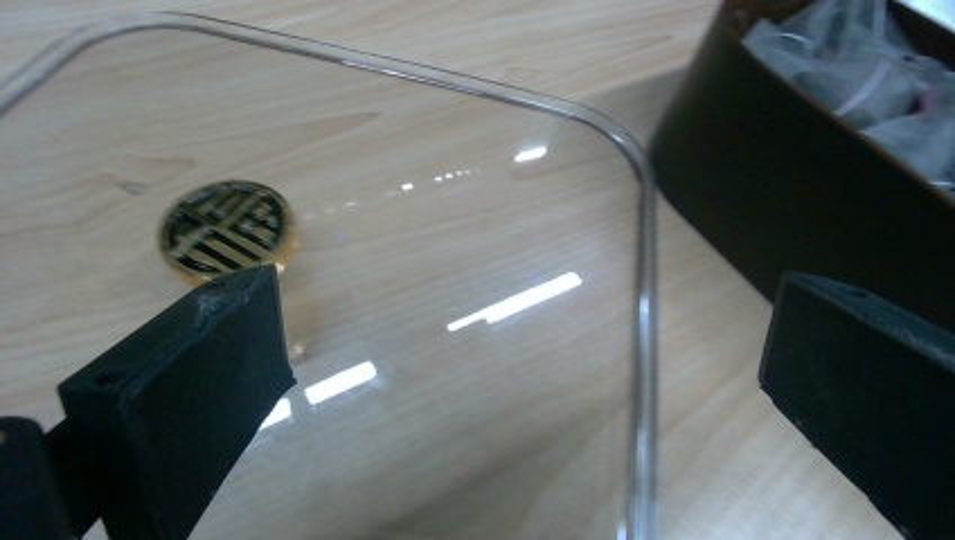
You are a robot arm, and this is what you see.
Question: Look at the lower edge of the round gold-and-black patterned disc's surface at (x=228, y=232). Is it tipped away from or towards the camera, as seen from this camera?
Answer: towards

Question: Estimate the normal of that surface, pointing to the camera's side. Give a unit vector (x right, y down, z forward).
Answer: (0.12, -0.50, -0.86)

